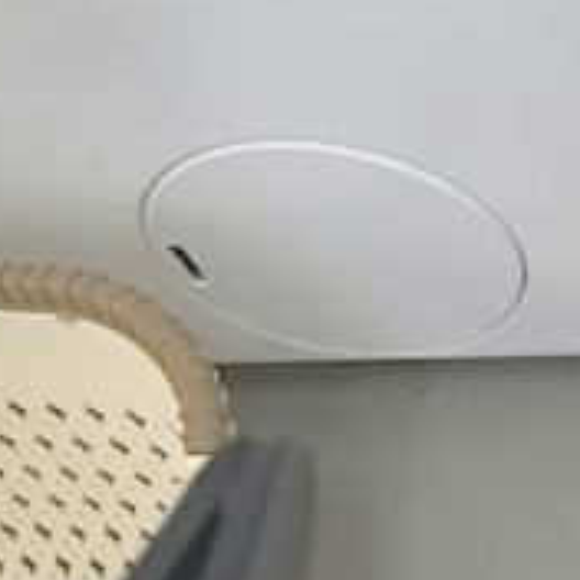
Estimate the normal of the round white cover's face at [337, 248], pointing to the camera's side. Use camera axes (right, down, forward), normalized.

(-0.21, 0.83, -0.51)

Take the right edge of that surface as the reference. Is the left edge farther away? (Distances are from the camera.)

yes

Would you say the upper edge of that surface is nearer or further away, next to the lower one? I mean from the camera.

nearer

